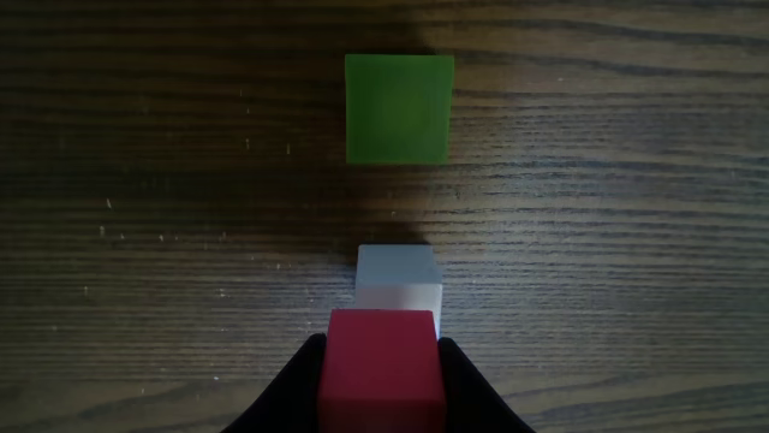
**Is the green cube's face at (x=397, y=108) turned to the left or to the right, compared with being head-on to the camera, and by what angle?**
To the right by 4 deg.

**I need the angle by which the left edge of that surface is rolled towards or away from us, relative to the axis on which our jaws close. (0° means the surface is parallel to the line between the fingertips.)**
Towards us by 4 deg.

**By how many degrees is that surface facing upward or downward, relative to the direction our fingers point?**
Upward by 7 deg.

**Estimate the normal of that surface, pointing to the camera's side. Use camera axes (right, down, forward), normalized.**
[0.03, 0.34, -0.94]

